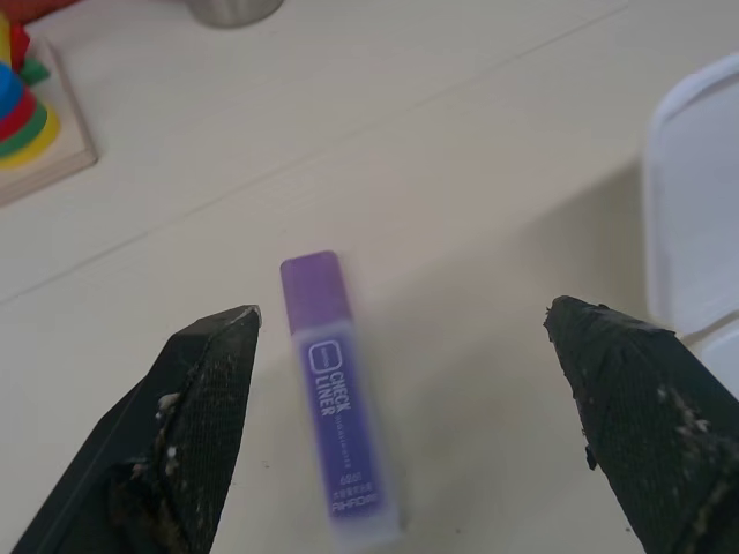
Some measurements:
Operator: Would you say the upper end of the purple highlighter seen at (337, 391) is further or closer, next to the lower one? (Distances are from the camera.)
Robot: further
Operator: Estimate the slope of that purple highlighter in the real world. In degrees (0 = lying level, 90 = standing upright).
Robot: 2 degrees
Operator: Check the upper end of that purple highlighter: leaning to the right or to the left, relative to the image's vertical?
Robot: left
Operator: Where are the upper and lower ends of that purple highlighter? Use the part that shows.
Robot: (311, 253) and (366, 547)
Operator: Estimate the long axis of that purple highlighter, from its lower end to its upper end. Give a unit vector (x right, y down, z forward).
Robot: x=-0.21, y=-0.85, z=0.47
